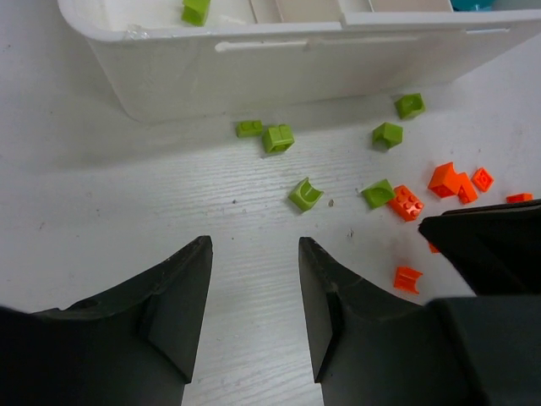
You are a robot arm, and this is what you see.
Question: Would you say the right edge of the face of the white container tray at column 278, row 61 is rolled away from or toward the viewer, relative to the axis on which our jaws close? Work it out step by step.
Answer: Normal (right, down, forward): (0.25, 0.97, -0.05)
Line between the fingertips: (1.00, -0.01, -0.01)
Result: away

